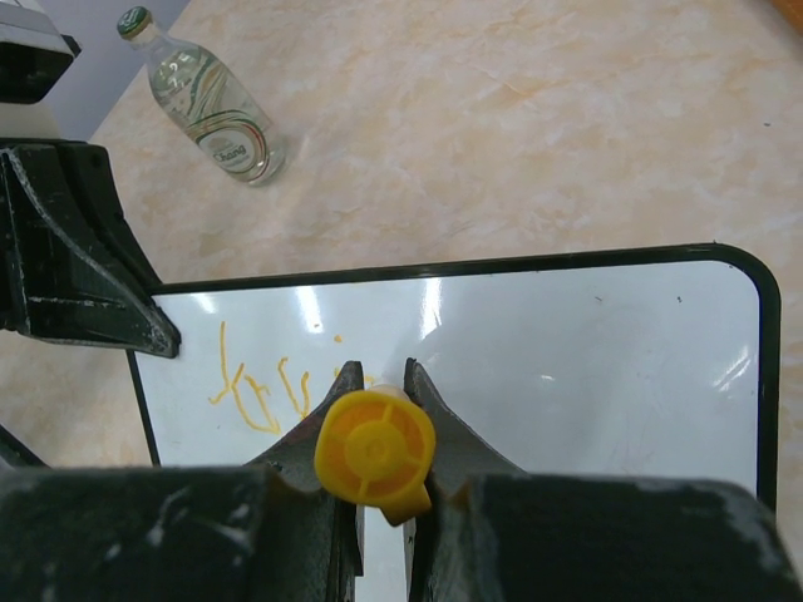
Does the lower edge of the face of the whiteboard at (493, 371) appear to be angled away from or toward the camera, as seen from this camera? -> Away
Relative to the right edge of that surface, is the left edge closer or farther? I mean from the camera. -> Farther
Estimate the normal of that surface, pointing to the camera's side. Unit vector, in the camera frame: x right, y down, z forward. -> x=-0.37, y=0.19, z=-0.91
